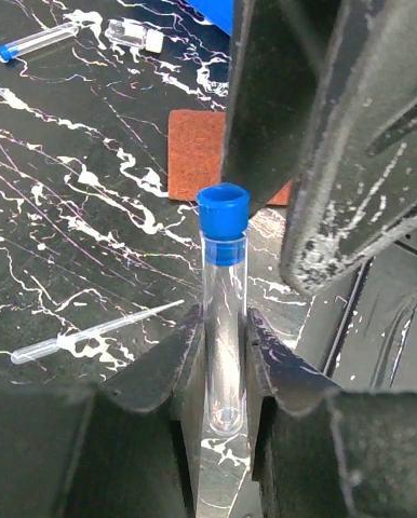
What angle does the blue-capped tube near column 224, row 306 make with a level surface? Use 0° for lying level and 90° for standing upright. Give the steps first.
Ends: upper column 225, row 183; lower column 223, row 436
Axis, lower to upper (right, down, forward): (-0.01, -0.87, -0.50)
Up: (0.14, -0.26, -0.96)
Result: 44 degrees
